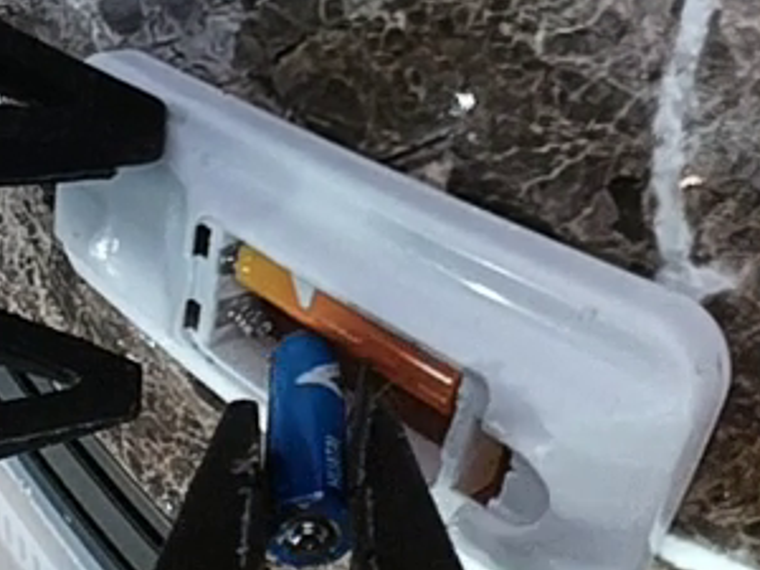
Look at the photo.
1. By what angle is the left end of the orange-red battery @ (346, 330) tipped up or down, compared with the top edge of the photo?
32° up
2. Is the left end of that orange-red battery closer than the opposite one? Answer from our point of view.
No
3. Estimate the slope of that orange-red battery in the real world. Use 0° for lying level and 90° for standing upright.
1°
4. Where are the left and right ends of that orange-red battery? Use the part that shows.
(233, 258) and (462, 398)
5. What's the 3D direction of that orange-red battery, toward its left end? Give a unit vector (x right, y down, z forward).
(-0.73, -0.41, 0.54)
